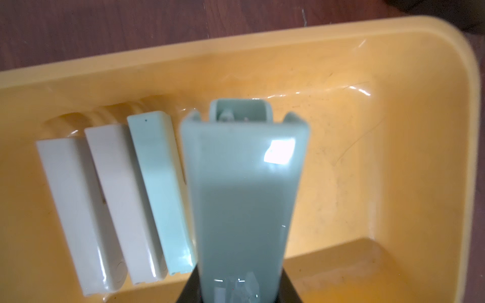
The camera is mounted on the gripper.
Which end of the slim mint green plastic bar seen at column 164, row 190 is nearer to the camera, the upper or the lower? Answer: Upper
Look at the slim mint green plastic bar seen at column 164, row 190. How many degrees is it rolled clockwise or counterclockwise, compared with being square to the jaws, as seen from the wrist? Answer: Counterclockwise by 10 degrees
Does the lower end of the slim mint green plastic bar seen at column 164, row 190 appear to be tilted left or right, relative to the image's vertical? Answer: Right
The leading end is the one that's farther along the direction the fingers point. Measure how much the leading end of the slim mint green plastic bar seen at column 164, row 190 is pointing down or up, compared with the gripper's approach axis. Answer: Up by 73 degrees
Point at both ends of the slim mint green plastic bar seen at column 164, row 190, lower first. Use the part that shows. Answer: column 184, row 274 and column 146, row 112
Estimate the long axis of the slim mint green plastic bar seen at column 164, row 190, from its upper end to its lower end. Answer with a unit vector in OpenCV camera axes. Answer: x=0.16, y=0.97, z=0.16
